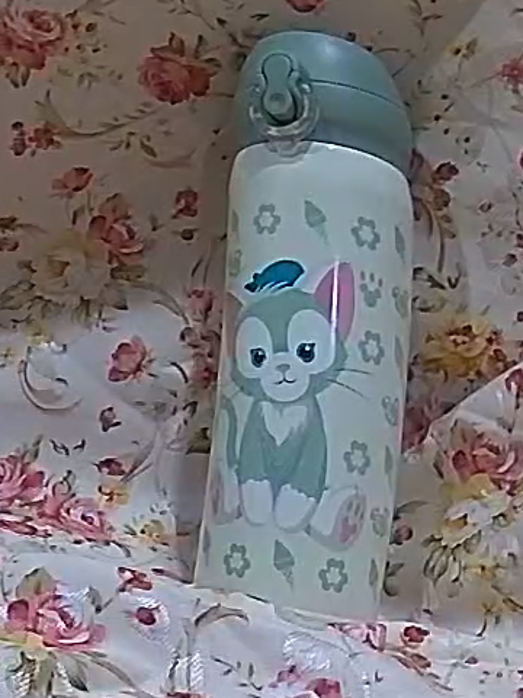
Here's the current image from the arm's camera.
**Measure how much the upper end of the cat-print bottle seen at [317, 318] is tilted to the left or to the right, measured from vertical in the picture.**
4° to the right

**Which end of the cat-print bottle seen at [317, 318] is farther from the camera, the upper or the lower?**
the upper end

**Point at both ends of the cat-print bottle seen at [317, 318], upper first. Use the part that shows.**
[323, 34] and [280, 603]

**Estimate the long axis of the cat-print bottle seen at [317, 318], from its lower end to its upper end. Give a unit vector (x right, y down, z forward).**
x=0.14, y=-0.98, z=0.15

